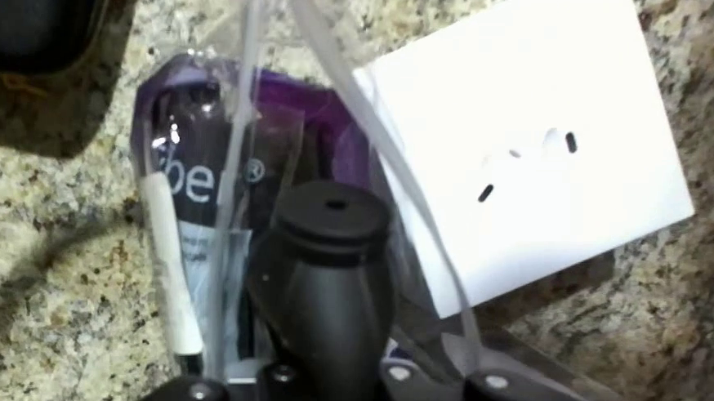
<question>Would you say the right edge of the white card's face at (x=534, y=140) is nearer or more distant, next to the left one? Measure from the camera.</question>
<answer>More distant.</answer>
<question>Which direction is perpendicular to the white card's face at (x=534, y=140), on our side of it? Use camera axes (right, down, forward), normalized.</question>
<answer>[0.21, -0.01, -0.98]</answer>
